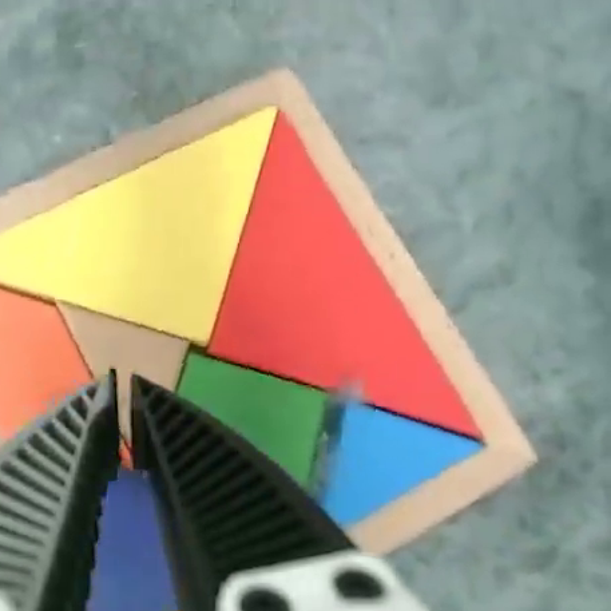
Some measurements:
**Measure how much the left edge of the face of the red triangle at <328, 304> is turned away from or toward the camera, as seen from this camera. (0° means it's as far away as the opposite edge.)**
toward the camera by 16 degrees

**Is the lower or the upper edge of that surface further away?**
the upper edge

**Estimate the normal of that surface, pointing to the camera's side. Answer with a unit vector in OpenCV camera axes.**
(0.23, -0.26, -0.94)

